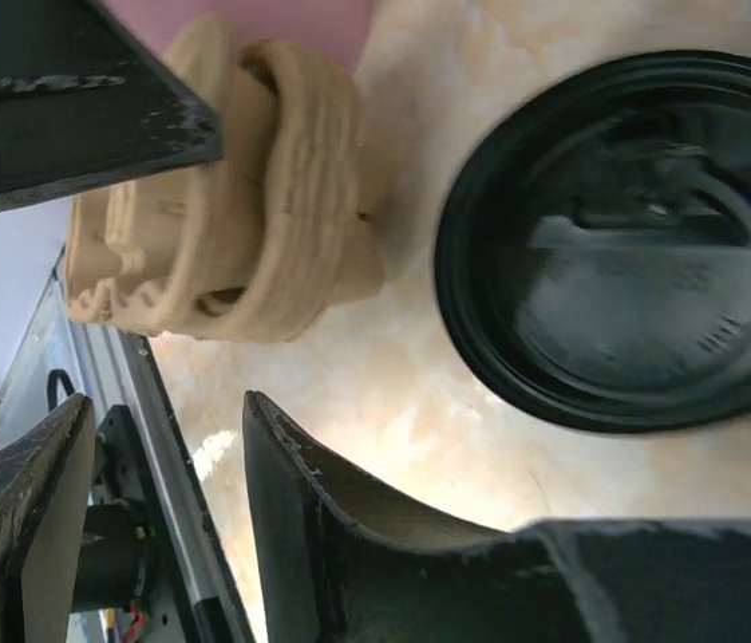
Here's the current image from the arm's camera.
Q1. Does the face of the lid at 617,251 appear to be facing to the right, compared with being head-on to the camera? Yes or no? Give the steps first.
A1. Normal (right, down, forward): [-0.66, 0.00, -0.75]
Result: no

